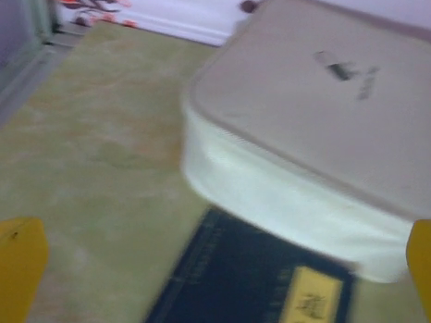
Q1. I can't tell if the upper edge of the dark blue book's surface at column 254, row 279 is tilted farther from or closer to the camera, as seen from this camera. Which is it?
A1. Farther from the camera.

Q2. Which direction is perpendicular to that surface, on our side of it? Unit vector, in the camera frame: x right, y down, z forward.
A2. (0.07, -0.61, -0.79)

